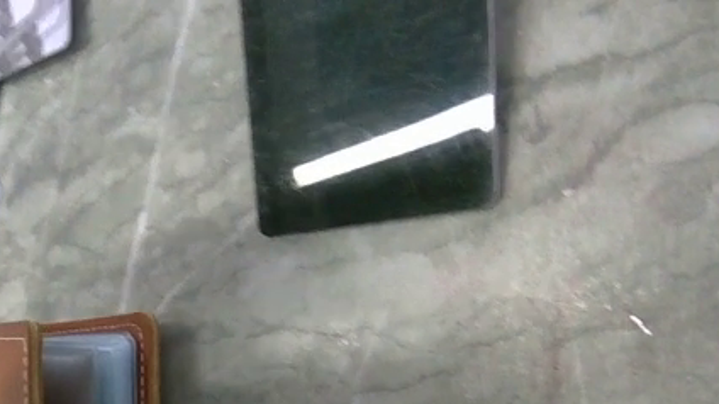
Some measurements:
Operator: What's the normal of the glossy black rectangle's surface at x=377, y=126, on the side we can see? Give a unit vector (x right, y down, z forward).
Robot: (-0.53, -0.04, -0.85)
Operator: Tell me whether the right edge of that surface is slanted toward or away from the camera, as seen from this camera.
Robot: toward
